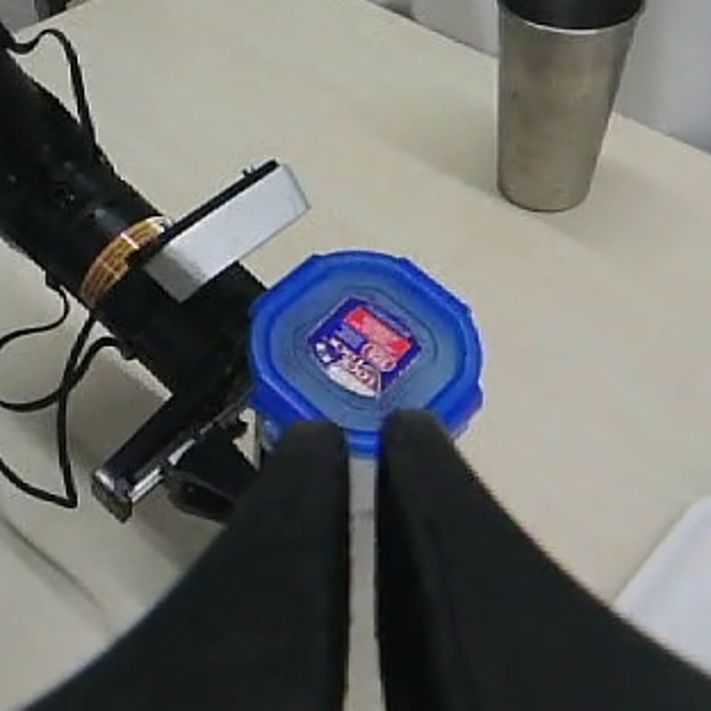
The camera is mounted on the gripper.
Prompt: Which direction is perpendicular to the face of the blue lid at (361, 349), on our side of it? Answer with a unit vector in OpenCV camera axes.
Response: [0.03, -0.63, -0.77]

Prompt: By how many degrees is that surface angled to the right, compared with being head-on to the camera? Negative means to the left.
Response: 3

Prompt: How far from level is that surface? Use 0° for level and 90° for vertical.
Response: 4°

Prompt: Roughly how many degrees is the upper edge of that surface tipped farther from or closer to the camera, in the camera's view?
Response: 40° farther

